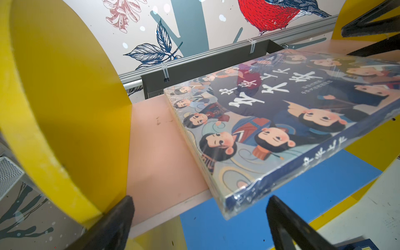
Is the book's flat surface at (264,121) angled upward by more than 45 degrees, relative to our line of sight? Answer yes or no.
Yes

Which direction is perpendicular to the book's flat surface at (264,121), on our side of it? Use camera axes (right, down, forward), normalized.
(-0.18, -0.80, -0.57)

